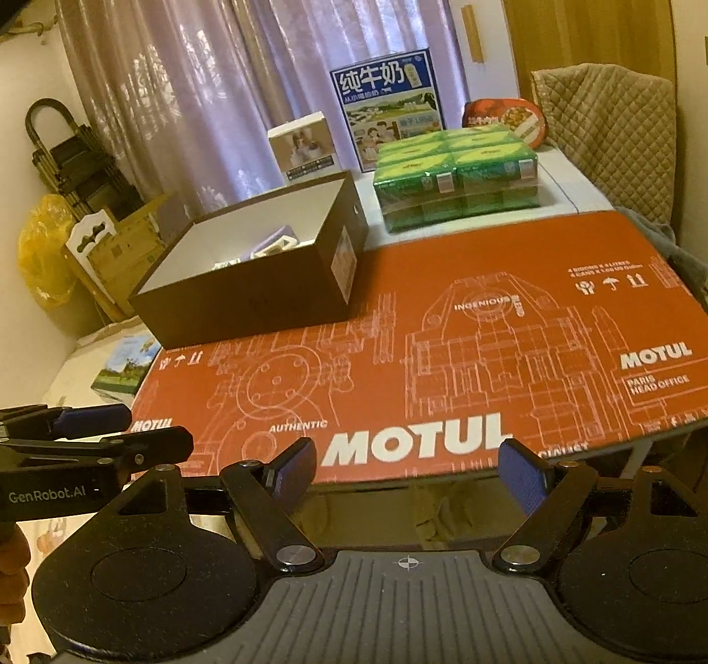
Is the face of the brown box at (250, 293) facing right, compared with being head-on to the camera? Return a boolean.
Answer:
False
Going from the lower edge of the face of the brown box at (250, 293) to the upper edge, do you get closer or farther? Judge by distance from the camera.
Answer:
Closer.
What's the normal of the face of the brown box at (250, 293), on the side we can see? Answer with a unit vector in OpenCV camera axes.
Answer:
(-0.14, 0.70, -0.70)
